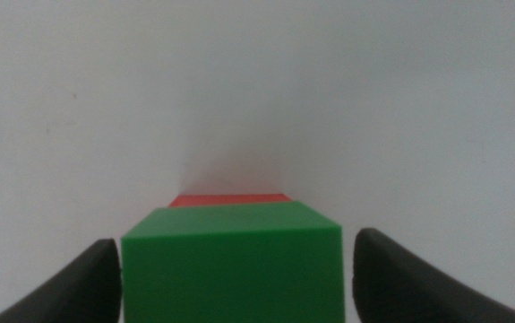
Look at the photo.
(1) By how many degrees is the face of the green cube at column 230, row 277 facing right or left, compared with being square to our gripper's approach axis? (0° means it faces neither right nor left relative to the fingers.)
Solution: 3 deg right
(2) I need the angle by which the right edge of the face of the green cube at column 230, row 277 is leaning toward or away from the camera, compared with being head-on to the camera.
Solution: 2 deg away
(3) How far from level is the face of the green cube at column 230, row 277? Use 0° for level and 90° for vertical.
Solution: 5 deg
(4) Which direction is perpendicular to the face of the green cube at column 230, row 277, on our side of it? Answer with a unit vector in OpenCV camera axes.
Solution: [0.10, -0.05, -0.99]
